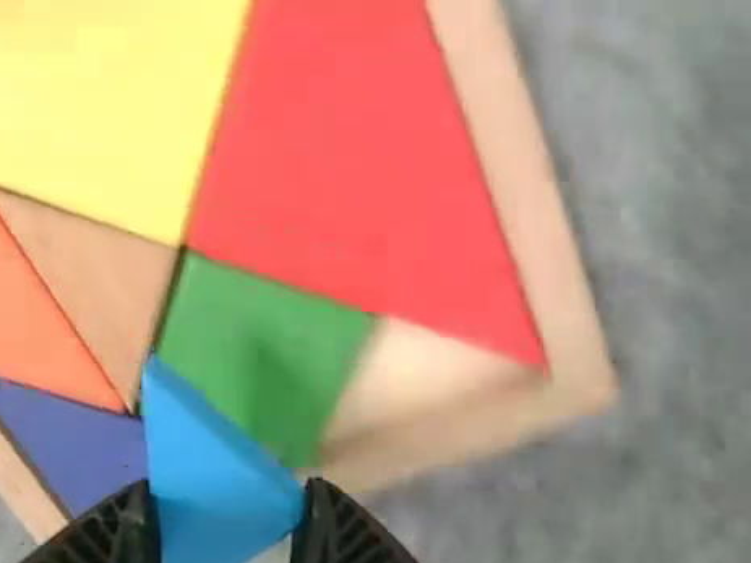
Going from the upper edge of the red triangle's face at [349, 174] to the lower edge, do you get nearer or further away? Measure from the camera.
Further away

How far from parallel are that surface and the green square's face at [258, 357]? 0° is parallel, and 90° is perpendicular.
2°

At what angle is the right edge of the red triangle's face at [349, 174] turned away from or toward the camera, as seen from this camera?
6° away from the camera

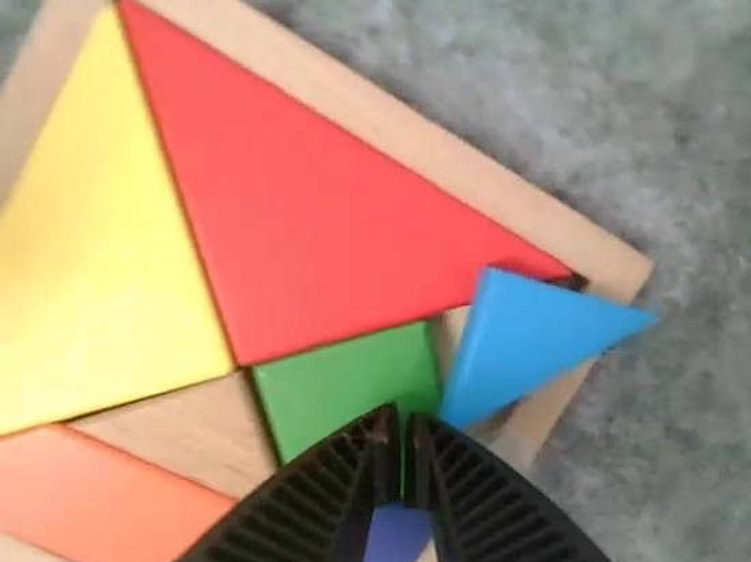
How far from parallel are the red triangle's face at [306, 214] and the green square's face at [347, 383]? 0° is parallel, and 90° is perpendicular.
2°

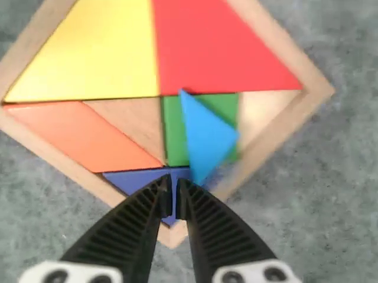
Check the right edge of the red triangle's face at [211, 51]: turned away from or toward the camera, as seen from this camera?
Away from the camera

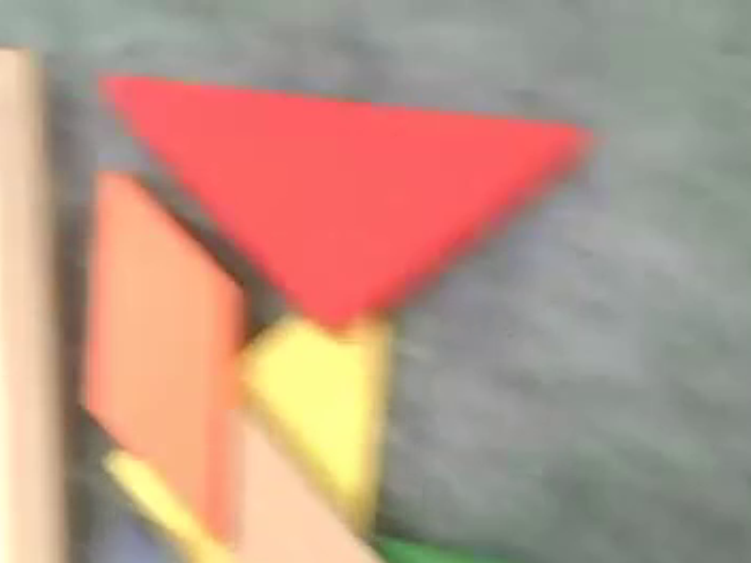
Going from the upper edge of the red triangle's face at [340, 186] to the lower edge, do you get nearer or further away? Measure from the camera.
Nearer

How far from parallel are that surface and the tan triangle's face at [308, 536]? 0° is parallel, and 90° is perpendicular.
10°

